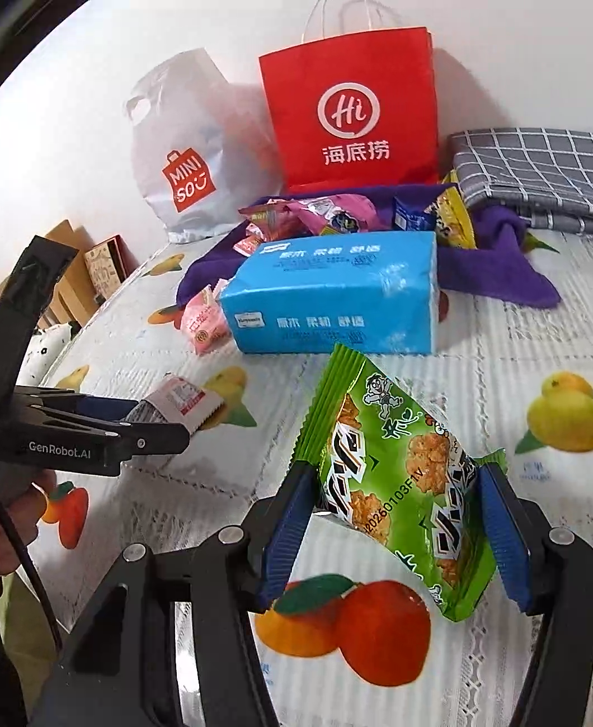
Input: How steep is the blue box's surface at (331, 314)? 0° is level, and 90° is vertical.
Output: 84°.
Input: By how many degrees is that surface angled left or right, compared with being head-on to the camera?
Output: Left by 19°.
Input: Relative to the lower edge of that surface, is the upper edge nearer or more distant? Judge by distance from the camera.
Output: Nearer.
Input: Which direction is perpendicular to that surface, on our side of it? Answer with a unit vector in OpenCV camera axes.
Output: x=-0.33, y=0.64, z=-0.69
